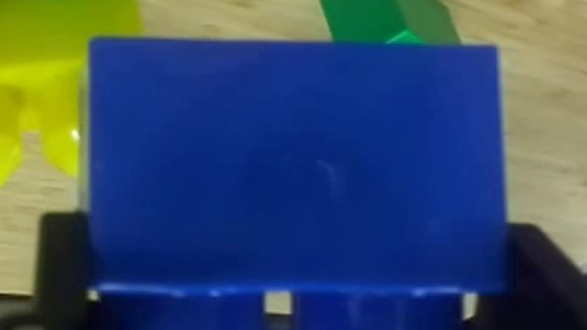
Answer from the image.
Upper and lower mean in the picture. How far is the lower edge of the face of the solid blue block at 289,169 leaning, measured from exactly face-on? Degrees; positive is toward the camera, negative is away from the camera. 13
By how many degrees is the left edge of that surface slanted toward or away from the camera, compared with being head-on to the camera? 14 deg toward
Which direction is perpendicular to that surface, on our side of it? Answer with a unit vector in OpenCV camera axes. (0.23, -0.22, -0.95)
